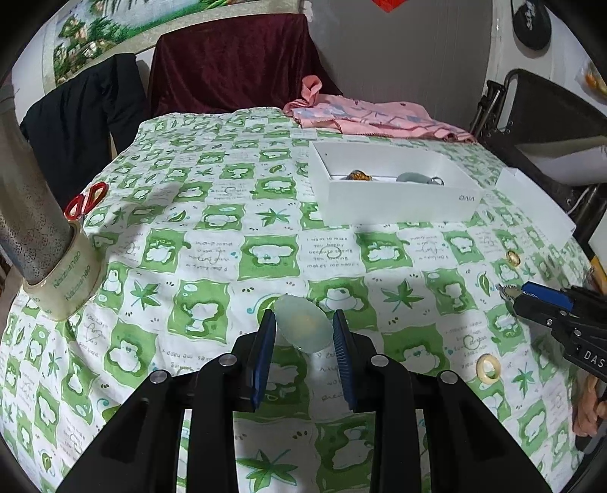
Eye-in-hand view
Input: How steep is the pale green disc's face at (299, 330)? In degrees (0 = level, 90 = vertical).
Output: 19°
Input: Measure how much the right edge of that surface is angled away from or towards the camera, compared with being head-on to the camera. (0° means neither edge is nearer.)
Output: away by 1°
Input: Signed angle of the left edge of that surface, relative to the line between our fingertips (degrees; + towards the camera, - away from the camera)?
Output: 1
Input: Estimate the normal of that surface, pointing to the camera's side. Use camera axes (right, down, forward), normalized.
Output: [0.03, -0.44, -0.90]
